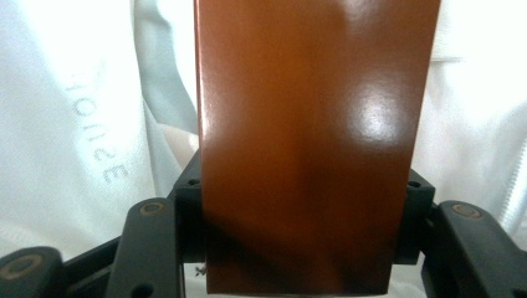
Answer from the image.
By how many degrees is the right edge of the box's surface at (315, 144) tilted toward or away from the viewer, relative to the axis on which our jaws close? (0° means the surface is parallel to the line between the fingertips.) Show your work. Normal (right, down, forward): (-0.03, 0.25, -0.97)
Line between the fingertips: (1.00, 0.01, 0.01)
Result: Toward the viewer by 2 degrees
